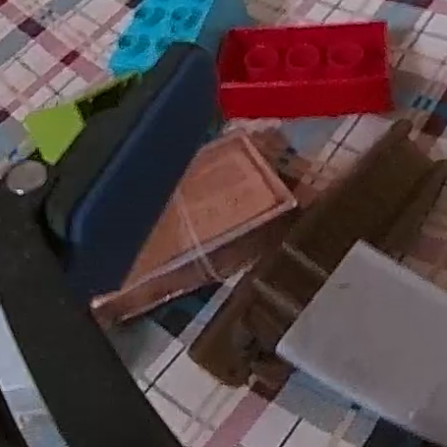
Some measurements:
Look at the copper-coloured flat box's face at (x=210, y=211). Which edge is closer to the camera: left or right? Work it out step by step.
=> Normal (right, down, forward): [-0.30, -0.54, -0.79]
Result: right
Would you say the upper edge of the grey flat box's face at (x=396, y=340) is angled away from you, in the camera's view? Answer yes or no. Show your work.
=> Normal (right, down, forward): [-0.10, -0.34, -0.94]
Result: yes
